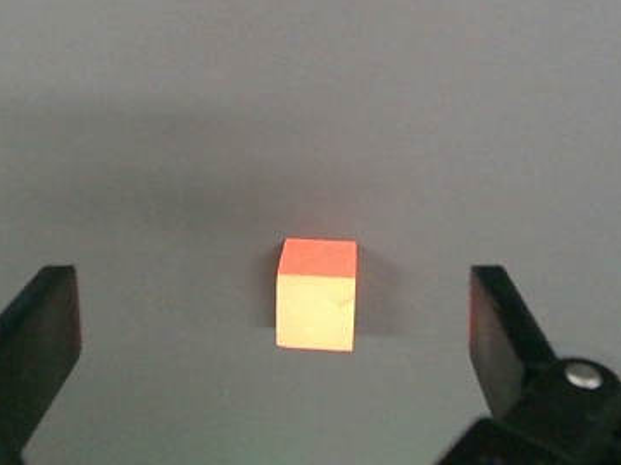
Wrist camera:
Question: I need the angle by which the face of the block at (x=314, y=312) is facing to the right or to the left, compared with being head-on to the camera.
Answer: 4° left.

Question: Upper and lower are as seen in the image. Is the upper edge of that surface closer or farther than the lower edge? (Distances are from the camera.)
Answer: Closer.

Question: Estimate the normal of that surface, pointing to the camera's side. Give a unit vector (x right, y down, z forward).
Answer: (-0.07, 0.45, -0.89)

